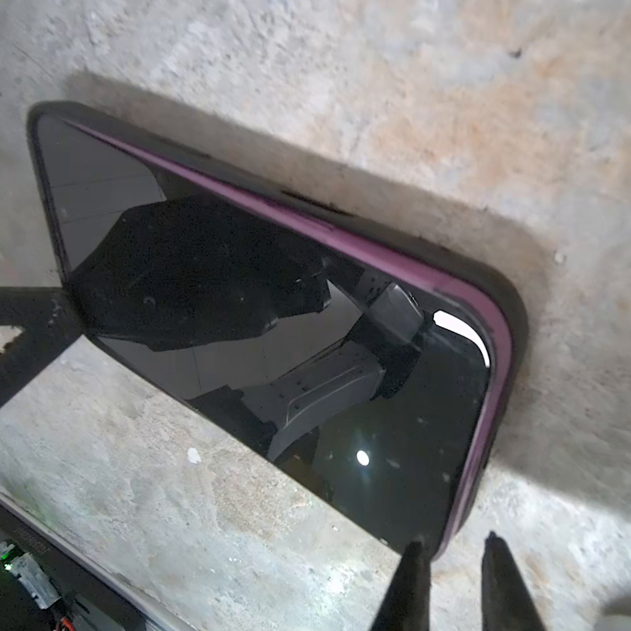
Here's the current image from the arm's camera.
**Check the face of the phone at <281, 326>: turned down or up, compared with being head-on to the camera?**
down

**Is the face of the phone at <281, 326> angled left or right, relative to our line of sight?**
left

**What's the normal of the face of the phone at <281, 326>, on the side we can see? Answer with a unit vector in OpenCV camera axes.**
[-0.65, 0.36, -0.67]

